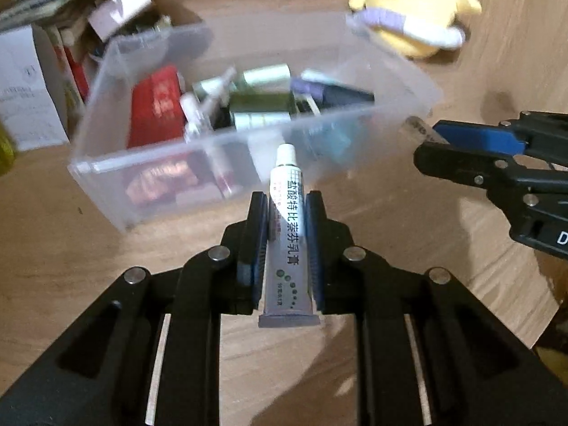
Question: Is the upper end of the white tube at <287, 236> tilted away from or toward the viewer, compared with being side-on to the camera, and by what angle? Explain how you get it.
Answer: Ends: upper <286, 144>; lower <289, 327>
Axis, lower to upper (right, down, forward): (-0.01, -0.86, 0.51)
Result: Away by 29°

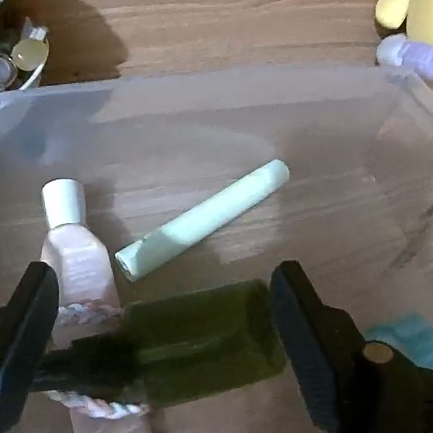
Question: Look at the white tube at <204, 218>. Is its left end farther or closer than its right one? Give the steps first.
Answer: Ends: left <122, 270>; right <286, 165>
Axis, right to left (right, down, forward): (-0.73, 0.48, -0.49)
Result: Closer

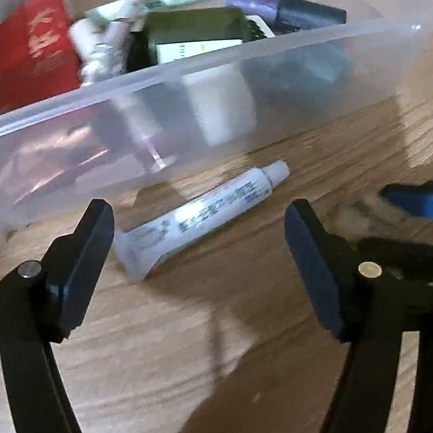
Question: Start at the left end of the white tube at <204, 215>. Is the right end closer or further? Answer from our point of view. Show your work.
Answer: Ends: right <285, 163>; left <120, 262>
Axis, left to right (right, down, forward): (0.84, -0.52, 0.16)
Result: Further

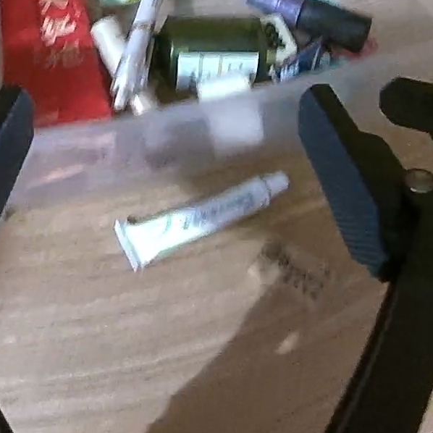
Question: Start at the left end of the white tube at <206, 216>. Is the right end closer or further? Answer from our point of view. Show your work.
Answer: Ends: right <288, 178>; left <122, 249>
Axis, left to right (right, down, forward): (0.90, -0.41, 0.17)
Result: Further

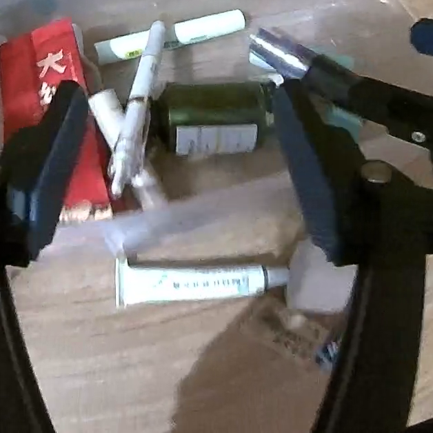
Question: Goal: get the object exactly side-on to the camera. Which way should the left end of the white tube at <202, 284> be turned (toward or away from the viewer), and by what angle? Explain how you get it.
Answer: Ends: left <114, 284>; right <289, 275>
Axis, right to left (right, down, forward): (-1.00, 0.05, -0.07)
Result: Turn it away from the viewer by 2°

